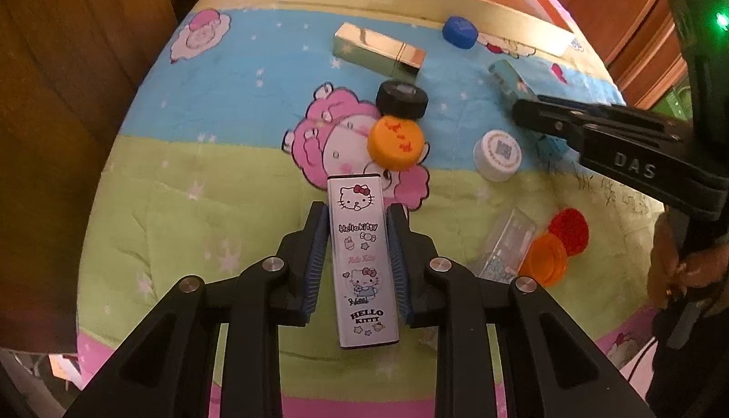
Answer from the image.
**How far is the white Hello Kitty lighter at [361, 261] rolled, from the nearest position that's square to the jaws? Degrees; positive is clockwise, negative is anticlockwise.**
-8

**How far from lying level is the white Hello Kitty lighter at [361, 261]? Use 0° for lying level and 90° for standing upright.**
3°.

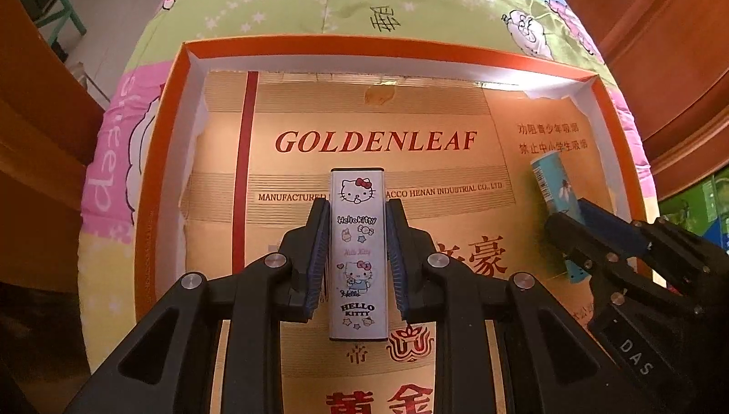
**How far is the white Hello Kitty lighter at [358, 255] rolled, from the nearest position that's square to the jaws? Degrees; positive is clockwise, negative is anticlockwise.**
1

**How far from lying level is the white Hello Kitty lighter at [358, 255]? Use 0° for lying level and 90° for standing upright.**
0°.

